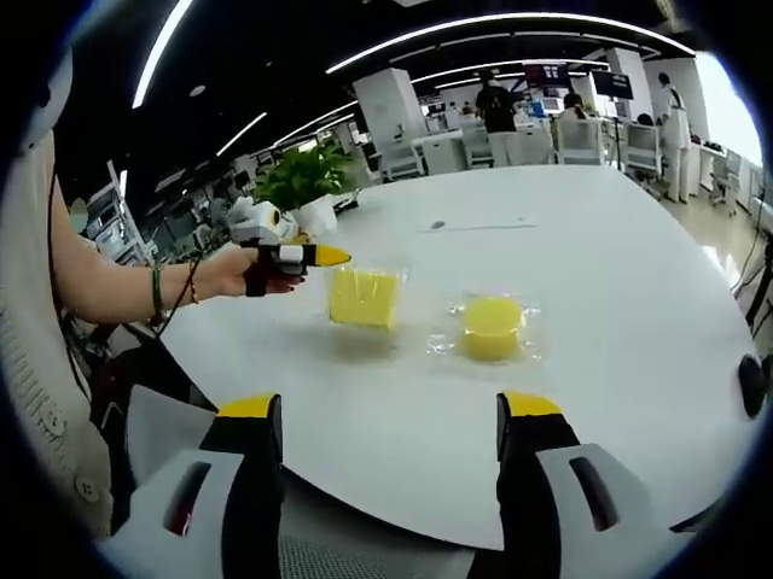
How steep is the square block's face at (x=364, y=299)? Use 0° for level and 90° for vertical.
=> 53°.
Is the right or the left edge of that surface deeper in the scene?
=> The left edge.
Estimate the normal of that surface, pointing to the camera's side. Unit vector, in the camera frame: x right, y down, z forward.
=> (-0.11, -0.02, -0.99)
